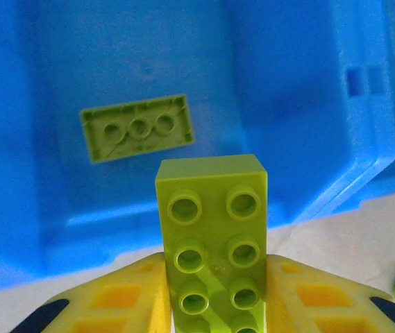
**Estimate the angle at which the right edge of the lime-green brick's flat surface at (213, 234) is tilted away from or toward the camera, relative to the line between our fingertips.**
Away from the camera by 4 deg.

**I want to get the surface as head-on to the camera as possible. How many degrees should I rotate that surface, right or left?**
Turn it left by 4 deg.

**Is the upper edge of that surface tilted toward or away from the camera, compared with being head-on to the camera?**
Toward the camera.

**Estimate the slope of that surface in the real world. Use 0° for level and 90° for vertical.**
18 deg.

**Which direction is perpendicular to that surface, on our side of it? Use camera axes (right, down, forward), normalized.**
[0.01, 0.25, -0.97]

